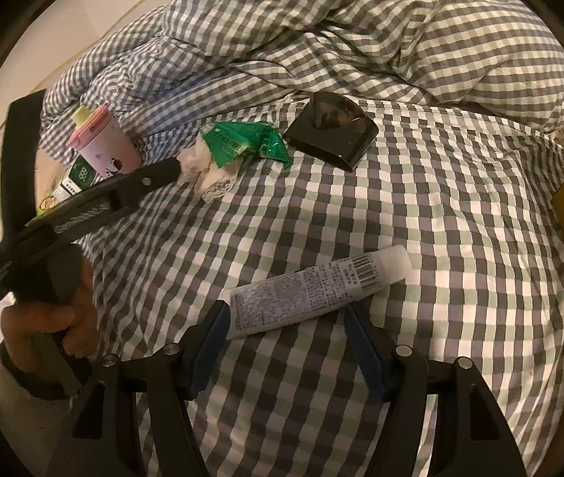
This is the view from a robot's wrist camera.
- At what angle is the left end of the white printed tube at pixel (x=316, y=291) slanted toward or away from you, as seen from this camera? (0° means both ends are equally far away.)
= away from me by 5 degrees
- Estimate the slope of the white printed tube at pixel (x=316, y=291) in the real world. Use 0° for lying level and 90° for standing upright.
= 1 degree
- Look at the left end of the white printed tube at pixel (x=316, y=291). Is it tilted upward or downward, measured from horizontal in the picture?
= downward
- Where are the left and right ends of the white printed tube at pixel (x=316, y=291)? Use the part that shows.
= (x=220, y=319) and (x=409, y=257)
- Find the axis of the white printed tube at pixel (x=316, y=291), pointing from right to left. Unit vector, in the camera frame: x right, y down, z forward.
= [-0.93, 0.33, 0.14]
